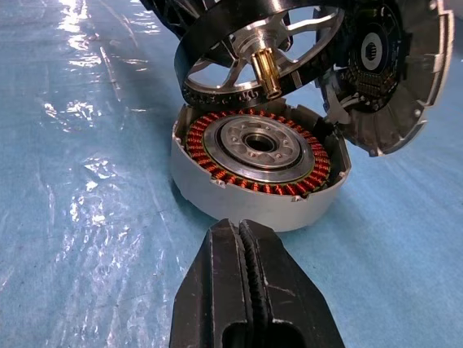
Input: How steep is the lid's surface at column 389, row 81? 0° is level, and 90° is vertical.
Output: 79°
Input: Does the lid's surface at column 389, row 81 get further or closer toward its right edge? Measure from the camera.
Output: Closer
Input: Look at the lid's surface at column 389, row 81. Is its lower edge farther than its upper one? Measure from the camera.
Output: Yes
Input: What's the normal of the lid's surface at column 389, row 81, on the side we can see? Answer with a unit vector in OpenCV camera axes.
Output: (-0.96, 0.20, -0.20)
